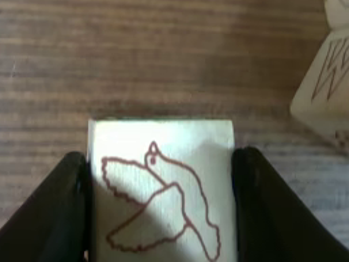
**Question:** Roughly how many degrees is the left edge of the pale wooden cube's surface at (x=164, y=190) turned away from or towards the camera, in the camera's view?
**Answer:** Towards the camera by 6°

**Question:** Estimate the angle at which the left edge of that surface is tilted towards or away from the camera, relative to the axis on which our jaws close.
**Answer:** Towards the camera by 6°

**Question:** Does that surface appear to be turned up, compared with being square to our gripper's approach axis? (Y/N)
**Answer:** Y

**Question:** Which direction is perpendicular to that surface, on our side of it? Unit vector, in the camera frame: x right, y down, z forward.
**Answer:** [0.13, 0.02, -0.99]

